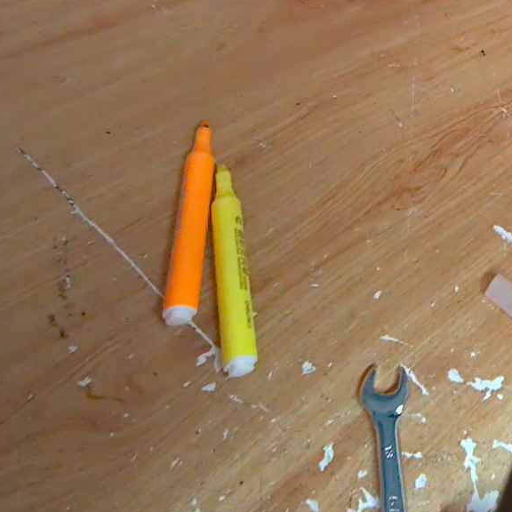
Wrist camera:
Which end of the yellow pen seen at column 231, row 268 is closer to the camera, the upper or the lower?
Lower.
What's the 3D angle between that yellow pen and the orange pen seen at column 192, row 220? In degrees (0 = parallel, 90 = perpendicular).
9 degrees.
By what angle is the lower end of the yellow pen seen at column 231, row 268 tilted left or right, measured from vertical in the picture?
5 degrees right.
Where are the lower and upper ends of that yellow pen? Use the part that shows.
column 240, row 376 and column 222, row 166
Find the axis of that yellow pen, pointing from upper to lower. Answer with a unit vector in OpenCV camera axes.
x=0.15, y=0.88, z=-0.45
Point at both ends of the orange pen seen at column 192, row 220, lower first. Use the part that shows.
column 178, row 325 and column 206, row 122
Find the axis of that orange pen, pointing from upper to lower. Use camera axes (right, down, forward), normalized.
x=0.00, y=0.90, z=-0.45
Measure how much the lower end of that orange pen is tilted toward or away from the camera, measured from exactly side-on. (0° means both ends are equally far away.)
30 degrees toward.
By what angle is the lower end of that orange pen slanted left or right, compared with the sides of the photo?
8 degrees left.
